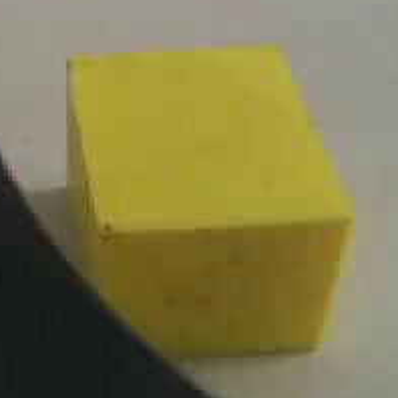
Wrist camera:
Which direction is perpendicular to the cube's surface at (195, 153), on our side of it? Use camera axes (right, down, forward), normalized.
x=0.08, y=-0.59, z=-0.81

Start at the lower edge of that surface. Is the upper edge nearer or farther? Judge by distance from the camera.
farther

